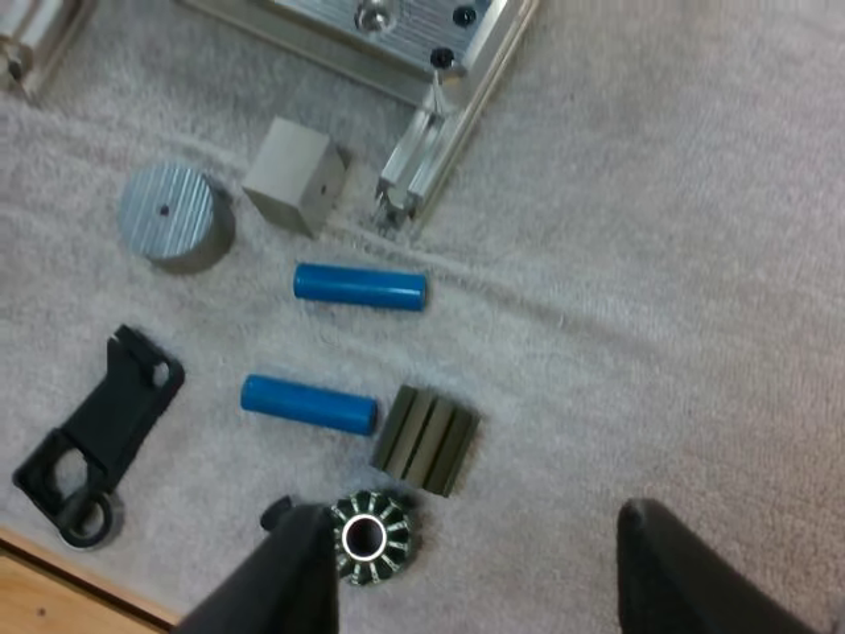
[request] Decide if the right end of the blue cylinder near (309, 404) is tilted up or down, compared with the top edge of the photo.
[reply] Down.
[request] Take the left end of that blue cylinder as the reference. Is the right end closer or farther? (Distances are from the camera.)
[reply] Closer.
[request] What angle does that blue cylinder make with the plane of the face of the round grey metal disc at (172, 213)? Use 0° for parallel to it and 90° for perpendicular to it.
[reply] 4 degrees.
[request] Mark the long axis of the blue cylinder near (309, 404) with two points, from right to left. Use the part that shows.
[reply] (375, 419) and (241, 389)
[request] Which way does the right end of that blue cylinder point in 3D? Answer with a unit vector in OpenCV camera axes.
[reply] [0.96, 0.19, -0.20]
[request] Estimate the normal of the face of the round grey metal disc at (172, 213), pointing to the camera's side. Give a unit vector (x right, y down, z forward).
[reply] [-0.09, -0.22, -0.97]
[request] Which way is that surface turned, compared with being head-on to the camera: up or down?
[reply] Up.
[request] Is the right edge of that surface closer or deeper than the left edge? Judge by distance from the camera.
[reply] Closer.
